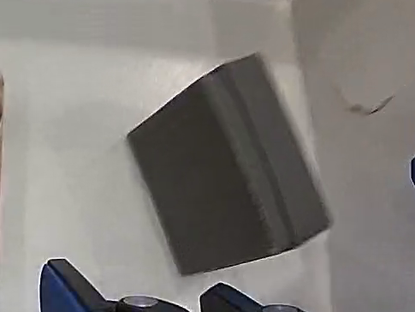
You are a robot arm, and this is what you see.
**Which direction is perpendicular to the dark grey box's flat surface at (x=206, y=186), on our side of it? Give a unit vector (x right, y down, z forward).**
x=-0.71, y=0.35, z=-0.60

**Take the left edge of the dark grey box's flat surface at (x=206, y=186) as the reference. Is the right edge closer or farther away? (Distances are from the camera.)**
closer

